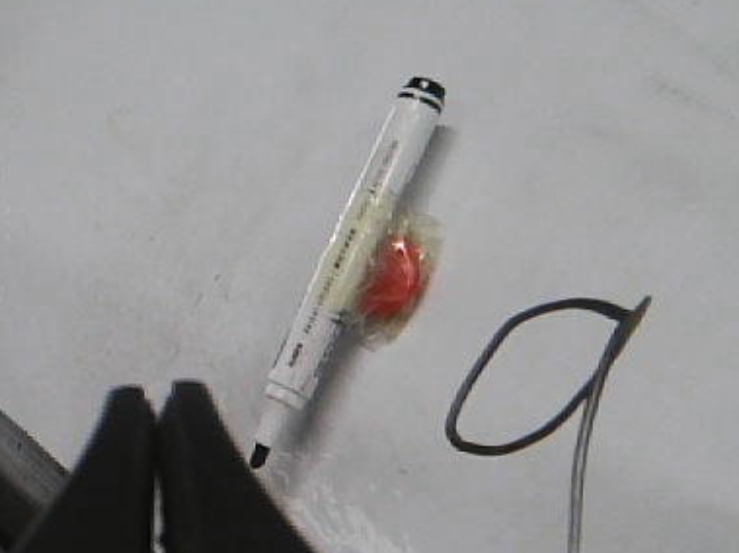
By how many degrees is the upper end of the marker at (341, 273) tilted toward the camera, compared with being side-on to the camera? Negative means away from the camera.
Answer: -10
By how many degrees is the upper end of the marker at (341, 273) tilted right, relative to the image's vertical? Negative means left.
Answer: 24
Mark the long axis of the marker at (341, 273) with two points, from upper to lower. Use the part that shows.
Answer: (428, 79) and (254, 467)
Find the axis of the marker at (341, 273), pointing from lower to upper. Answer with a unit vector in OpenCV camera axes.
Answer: (0.40, -0.90, 0.17)
